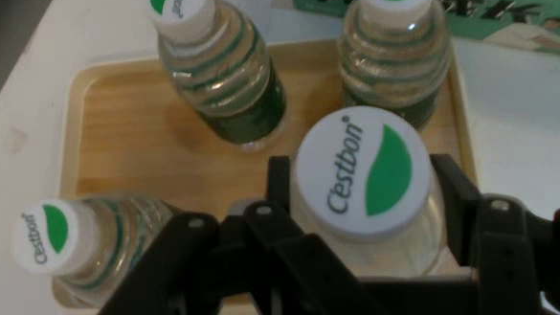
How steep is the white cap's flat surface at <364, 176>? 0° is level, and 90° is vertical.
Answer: 17 deg.
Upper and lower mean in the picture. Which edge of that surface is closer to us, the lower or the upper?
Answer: The lower edge.
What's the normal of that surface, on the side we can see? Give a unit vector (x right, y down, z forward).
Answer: x=-0.12, y=-0.51, z=-0.85
